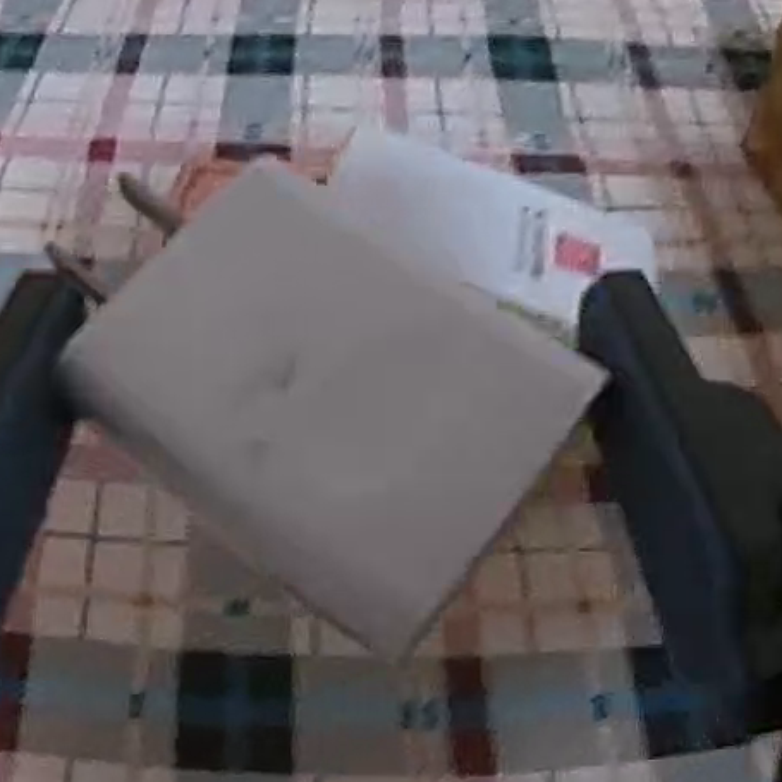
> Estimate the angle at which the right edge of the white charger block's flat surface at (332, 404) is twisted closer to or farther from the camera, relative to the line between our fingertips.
5 deg closer to the camera
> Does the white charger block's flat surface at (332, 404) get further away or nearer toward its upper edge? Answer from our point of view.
further away
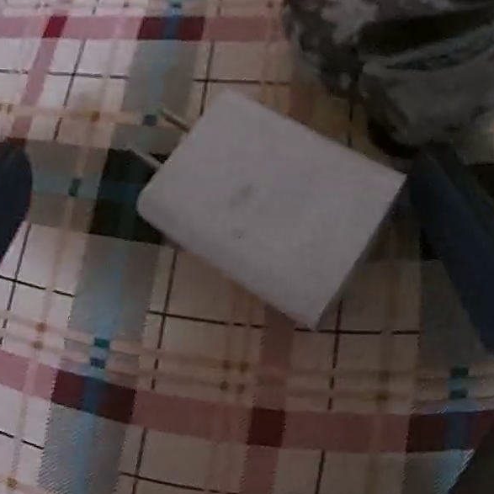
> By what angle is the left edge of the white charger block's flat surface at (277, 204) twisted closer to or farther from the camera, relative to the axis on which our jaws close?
15 deg farther from the camera
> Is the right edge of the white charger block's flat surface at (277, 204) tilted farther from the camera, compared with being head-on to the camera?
no
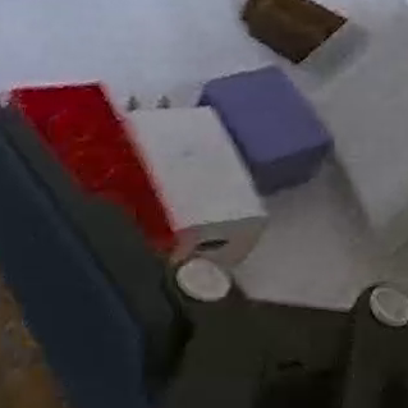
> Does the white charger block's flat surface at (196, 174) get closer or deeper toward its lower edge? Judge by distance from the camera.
closer
